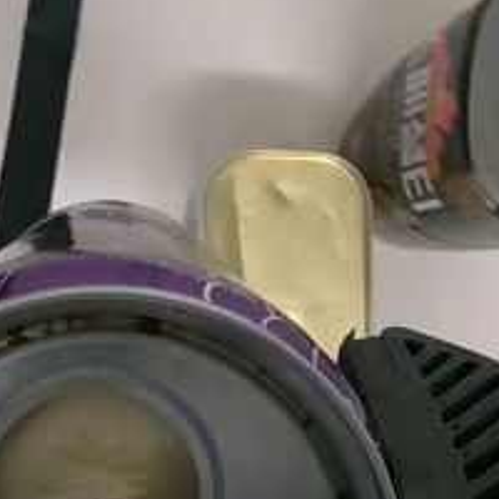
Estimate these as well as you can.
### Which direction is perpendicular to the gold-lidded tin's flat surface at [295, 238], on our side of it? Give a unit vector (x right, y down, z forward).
x=0.16, y=-0.05, z=-0.99

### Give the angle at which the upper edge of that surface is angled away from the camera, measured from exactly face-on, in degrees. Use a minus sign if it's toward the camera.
4

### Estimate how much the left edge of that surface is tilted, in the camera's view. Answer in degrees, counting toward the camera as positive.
12

